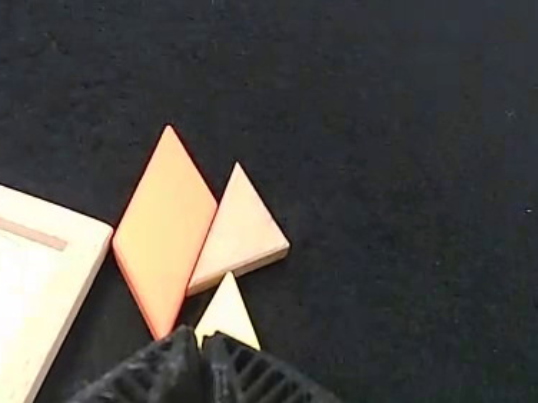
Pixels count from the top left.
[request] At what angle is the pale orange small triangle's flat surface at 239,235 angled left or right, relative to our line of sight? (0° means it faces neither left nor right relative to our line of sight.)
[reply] 10 degrees right
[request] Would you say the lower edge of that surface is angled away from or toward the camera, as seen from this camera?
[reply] Toward
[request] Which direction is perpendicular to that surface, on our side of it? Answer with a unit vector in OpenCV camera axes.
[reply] [0.20, -0.51, -0.84]
